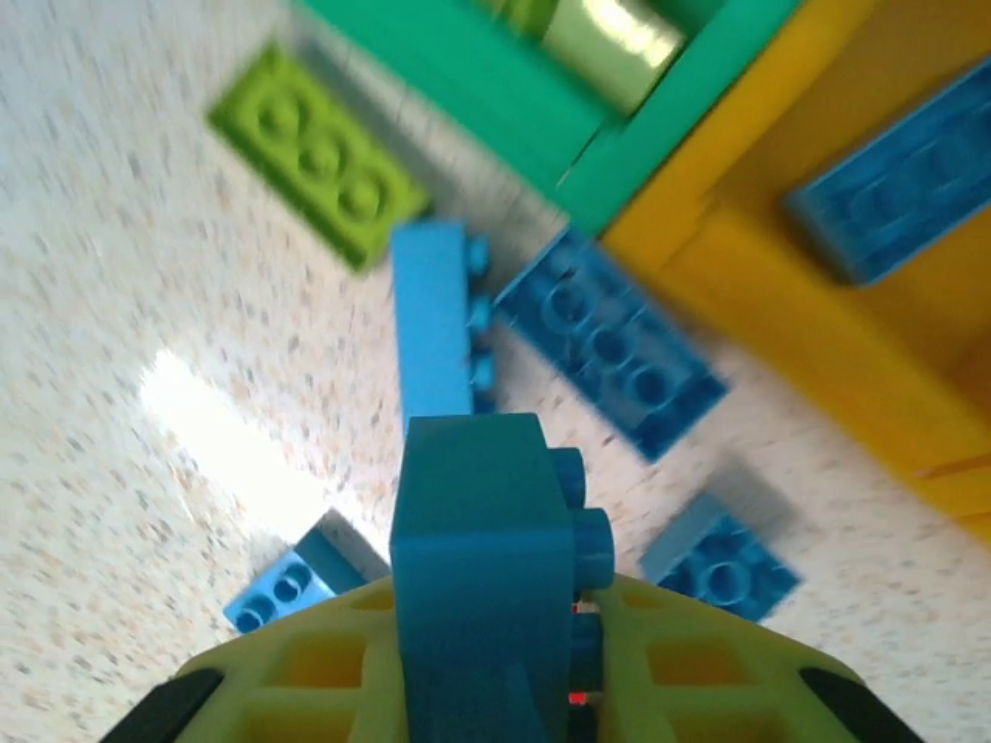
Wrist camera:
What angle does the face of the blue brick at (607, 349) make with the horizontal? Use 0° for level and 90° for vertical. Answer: 0 degrees
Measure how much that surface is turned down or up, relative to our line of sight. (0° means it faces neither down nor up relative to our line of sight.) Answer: Down by 4 degrees
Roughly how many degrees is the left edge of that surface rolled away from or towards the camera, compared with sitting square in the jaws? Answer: Away from the camera by 2 degrees
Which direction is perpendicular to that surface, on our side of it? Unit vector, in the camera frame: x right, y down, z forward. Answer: (-0.04, 0.11, -0.99)
